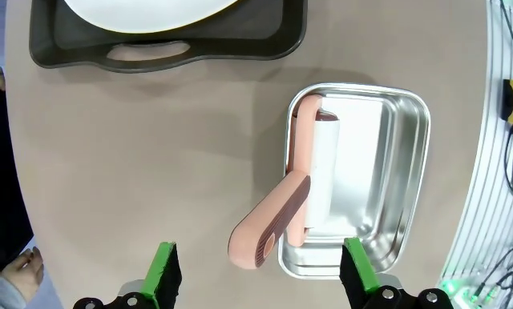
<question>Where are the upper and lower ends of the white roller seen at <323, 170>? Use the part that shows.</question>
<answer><328, 111> and <316, 228></answer>
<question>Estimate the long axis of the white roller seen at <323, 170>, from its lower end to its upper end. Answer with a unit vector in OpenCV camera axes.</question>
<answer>[0.02, -0.96, -0.28]</answer>
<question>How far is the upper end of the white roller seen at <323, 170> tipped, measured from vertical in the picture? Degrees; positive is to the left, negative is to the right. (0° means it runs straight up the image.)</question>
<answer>-6</answer>
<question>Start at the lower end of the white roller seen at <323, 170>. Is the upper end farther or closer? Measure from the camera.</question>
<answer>closer</answer>
